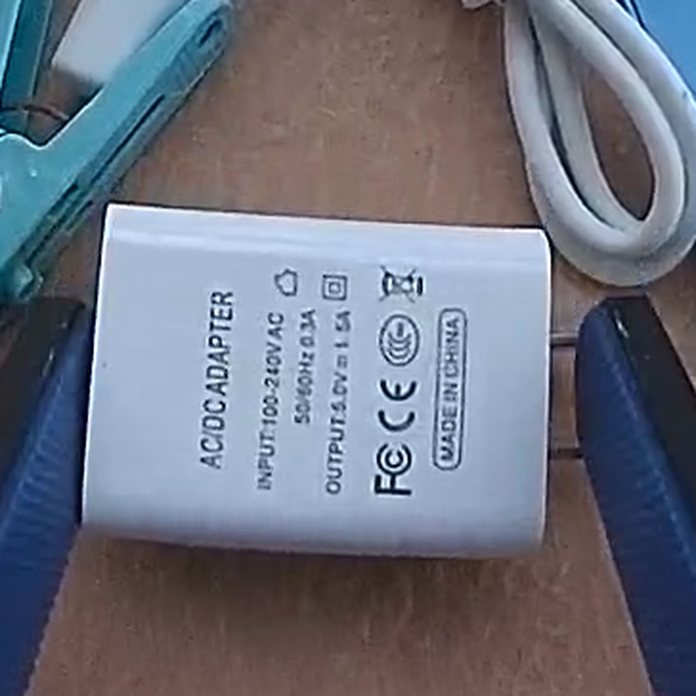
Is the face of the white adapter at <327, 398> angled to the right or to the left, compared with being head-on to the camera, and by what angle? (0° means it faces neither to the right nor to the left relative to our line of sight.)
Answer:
2° right.
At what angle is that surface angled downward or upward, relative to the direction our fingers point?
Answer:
40° up.
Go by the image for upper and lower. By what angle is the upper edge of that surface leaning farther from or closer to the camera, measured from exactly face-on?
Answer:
7° farther.
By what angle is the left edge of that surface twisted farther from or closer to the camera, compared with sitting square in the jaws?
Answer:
2° closer.
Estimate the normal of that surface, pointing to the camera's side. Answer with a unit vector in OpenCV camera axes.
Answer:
x=0.04, y=-0.16, z=-0.99
